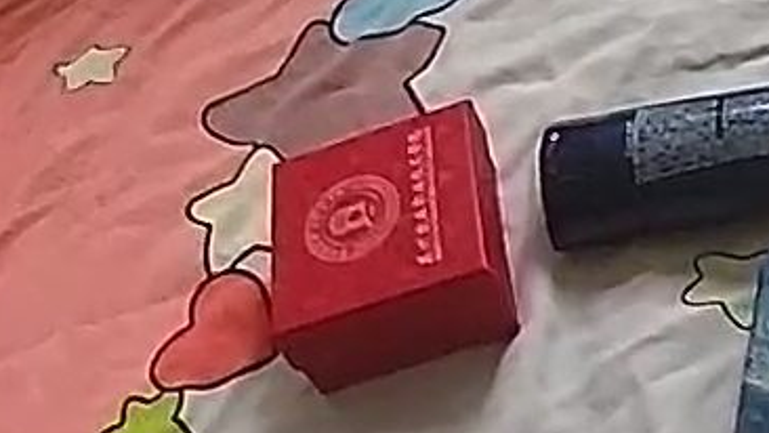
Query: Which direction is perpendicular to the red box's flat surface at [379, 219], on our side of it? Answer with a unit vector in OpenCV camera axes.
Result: [-0.37, -0.60, -0.71]
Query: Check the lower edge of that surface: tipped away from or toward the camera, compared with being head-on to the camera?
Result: Toward
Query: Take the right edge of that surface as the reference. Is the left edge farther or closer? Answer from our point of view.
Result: Farther
